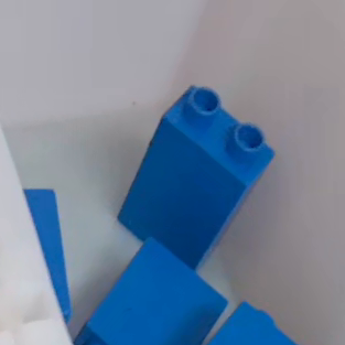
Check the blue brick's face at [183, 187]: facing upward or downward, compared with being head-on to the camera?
down
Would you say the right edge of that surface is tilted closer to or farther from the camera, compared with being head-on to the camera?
closer
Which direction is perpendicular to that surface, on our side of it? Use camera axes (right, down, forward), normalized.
(-0.51, 0.46, -0.73)
